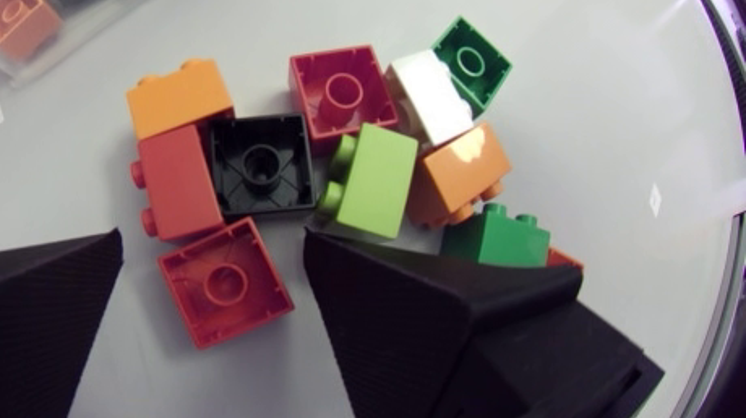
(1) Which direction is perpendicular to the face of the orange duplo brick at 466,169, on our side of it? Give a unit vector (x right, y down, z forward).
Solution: x=0.28, y=-0.15, z=-0.95
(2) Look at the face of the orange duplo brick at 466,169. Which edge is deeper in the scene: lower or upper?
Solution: The upper edge
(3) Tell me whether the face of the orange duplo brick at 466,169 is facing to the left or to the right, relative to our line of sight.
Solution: To the right
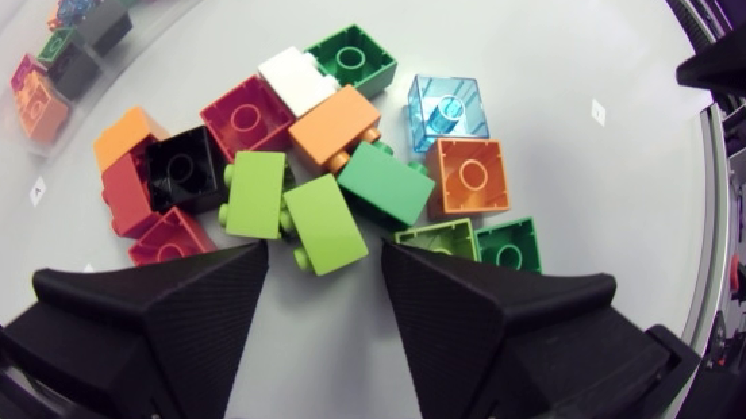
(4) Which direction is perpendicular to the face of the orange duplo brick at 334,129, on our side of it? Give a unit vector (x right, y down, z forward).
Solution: x=0.13, y=-0.17, z=-0.98
